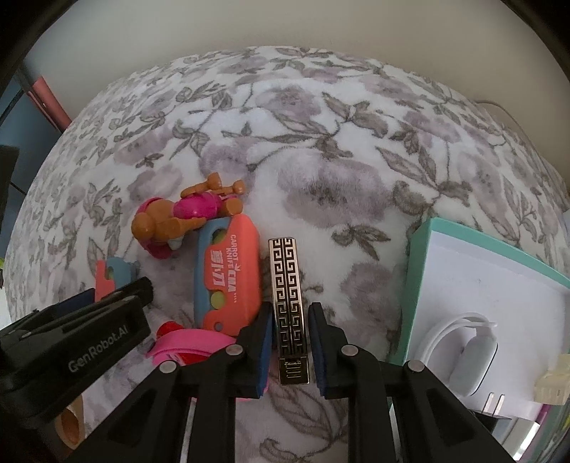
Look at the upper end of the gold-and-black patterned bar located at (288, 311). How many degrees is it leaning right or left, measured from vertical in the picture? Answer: Left by 6°.
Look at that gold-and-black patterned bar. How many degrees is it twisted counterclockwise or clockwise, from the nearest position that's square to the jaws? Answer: Counterclockwise by 7°.
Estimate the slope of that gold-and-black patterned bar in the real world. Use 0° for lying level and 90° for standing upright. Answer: 1°.
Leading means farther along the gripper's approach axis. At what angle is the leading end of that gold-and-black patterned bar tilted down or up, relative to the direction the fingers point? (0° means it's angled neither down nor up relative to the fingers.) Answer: Up by 58°.
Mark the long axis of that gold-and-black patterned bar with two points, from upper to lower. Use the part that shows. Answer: (281, 238) and (295, 384)
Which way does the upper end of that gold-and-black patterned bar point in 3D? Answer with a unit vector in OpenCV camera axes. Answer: [-0.09, -0.92, 0.38]
